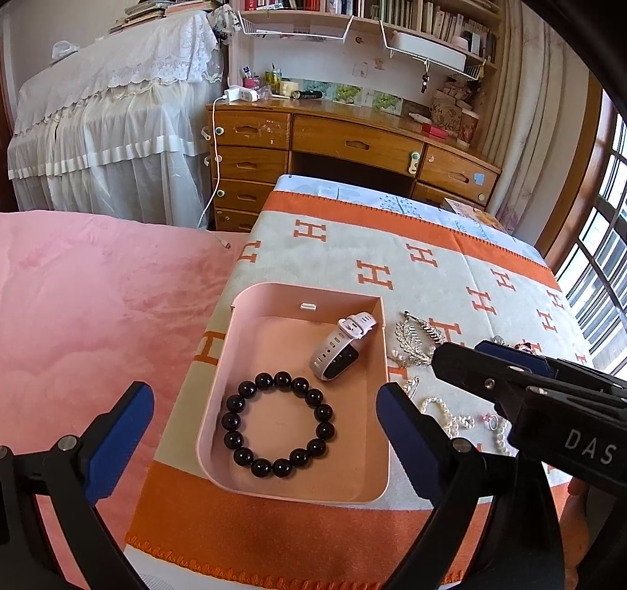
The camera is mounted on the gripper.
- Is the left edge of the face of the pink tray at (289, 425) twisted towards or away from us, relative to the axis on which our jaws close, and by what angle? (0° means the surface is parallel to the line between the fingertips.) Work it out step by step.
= Normal (right, down, forward): (0.17, -0.68, -0.71)
Line between the fingertips: (0.98, 0.01, 0.20)
Result: 1° towards us.
